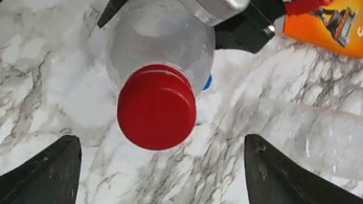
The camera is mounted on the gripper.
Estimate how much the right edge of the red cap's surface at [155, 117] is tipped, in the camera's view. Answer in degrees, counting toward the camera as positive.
-2
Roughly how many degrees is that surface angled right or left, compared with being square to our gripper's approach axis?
5 deg right.
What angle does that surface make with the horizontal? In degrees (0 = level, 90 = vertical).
29 deg.
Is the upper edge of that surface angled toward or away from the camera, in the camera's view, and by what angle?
28 deg toward the camera.
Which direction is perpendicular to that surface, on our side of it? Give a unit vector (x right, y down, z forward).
[0.09, 0.44, -0.89]
